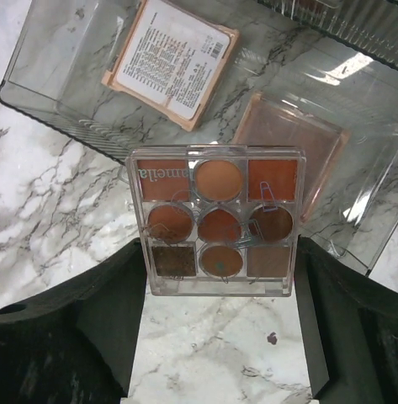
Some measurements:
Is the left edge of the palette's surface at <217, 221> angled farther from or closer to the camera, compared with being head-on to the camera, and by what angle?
4° farther from the camera
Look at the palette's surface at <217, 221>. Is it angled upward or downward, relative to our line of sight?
downward
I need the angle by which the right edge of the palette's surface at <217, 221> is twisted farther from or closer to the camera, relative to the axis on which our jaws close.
1° farther from the camera
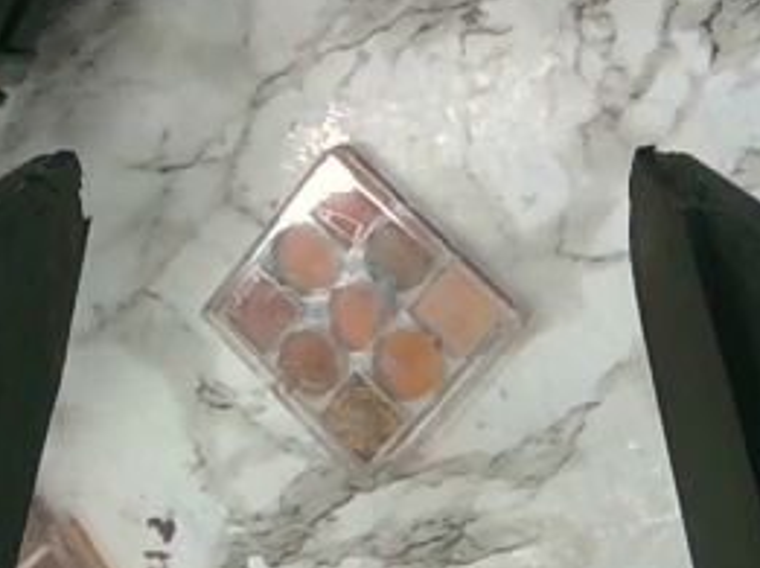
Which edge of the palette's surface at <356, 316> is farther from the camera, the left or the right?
the left edge
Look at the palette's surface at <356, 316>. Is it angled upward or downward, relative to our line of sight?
downward
